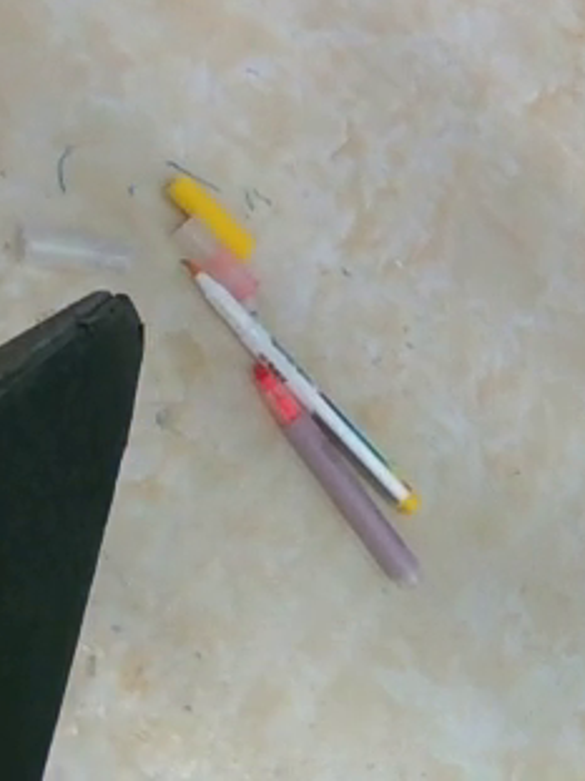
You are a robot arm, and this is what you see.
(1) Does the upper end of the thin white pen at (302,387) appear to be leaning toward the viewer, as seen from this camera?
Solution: yep
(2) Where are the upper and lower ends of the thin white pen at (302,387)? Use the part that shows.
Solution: (191,268) and (415,508)
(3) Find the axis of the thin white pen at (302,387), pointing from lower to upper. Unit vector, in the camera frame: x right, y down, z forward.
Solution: [-0.68, -0.72, -0.14]
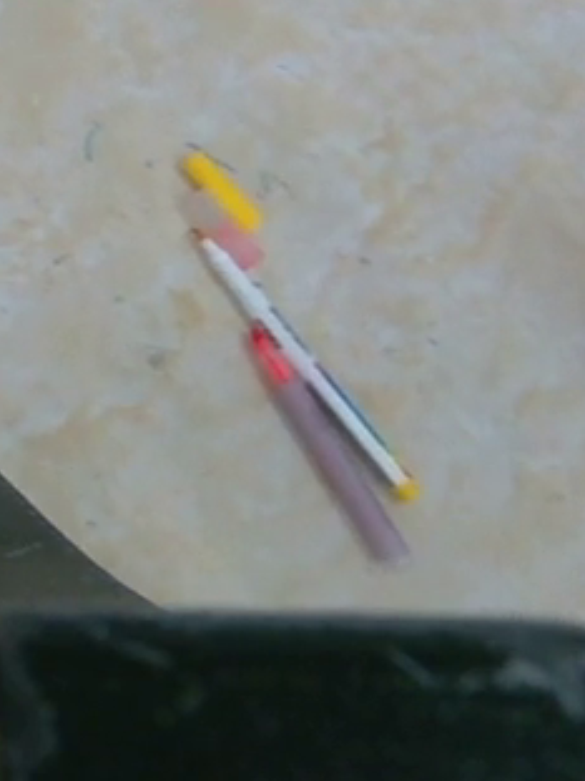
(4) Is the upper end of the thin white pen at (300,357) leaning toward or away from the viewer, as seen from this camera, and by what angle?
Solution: away by 2°
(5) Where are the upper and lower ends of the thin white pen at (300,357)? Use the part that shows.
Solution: (194,229) and (414,496)
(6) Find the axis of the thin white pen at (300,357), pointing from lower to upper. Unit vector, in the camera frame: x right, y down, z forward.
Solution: [-0.61, -0.79, 0.02]
